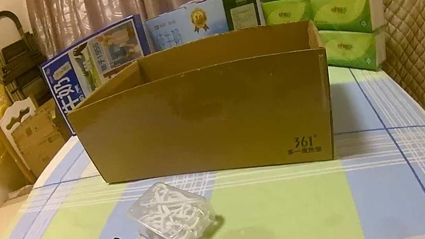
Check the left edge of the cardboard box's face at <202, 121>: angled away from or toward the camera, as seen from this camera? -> Away
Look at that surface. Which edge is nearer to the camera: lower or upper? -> Upper
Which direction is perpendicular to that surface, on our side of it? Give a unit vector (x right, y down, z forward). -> (-0.25, 0.51, -0.82)
